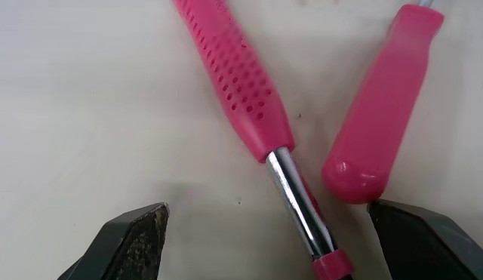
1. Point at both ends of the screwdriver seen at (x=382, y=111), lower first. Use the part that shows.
(x=343, y=201) and (x=431, y=0)
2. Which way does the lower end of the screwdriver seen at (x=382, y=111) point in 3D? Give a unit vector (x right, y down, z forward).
[-0.47, 0.80, -0.38]
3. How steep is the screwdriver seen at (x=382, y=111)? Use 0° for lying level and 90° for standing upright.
3°
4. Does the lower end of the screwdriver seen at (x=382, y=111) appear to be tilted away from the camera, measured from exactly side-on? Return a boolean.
false
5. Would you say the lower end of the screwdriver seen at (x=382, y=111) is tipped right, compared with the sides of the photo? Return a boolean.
false
